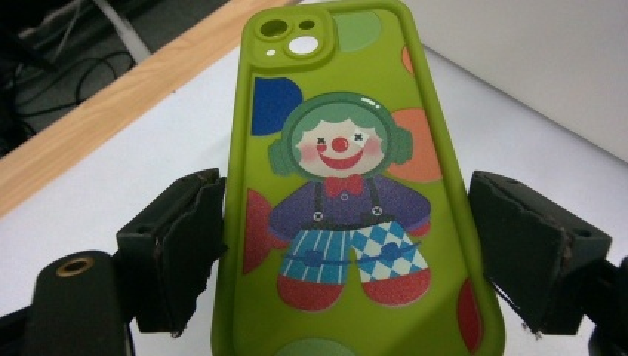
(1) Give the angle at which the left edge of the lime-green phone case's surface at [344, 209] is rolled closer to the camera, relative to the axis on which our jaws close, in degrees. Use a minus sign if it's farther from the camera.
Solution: -3
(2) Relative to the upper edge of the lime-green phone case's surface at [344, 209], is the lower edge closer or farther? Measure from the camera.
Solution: closer
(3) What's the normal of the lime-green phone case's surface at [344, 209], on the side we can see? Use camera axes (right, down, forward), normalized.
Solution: (-0.06, -0.42, -0.90)
